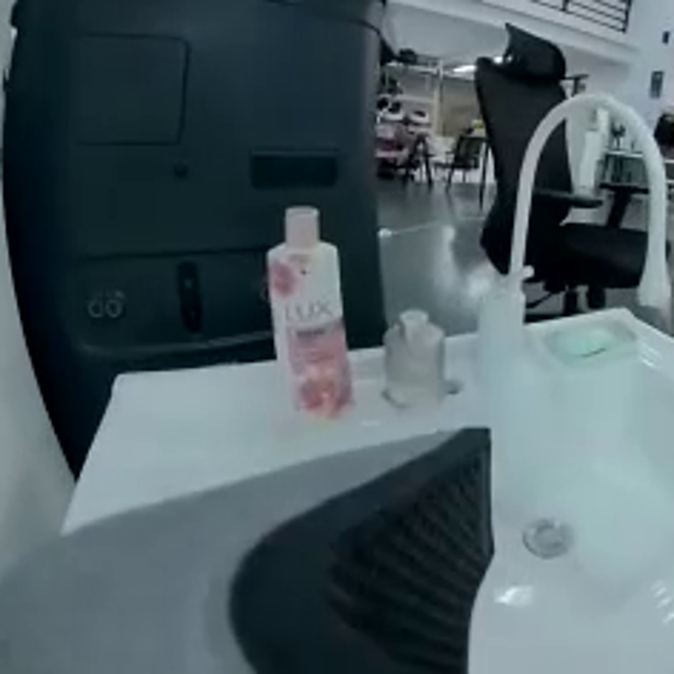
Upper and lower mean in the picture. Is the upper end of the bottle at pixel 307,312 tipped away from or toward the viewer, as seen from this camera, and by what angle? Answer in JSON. {"direction": "toward", "degrees": 21}
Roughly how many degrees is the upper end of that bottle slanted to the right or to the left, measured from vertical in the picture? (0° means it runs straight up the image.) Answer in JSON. {"direction": "left", "degrees": 7}
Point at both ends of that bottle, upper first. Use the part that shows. 298,207 and 325,417
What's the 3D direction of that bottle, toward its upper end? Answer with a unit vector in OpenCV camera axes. x=-0.12, y=-0.91, z=-0.40
